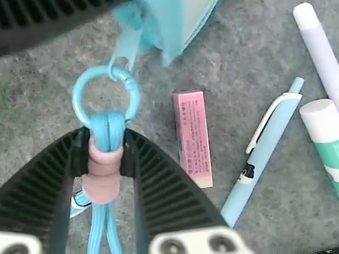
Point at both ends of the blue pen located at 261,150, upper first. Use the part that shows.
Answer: 298,76 and 225,223
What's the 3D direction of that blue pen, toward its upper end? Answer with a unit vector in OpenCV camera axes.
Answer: (0.45, -0.89, -0.04)
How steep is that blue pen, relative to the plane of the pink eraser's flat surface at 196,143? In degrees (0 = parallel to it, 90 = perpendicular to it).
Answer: 1 deg
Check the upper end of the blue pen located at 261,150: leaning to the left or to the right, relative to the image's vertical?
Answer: right
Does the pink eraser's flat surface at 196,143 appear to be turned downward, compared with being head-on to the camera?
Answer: yes
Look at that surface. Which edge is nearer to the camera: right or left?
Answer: left
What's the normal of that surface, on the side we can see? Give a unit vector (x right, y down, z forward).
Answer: (0.19, 0.13, -0.97)
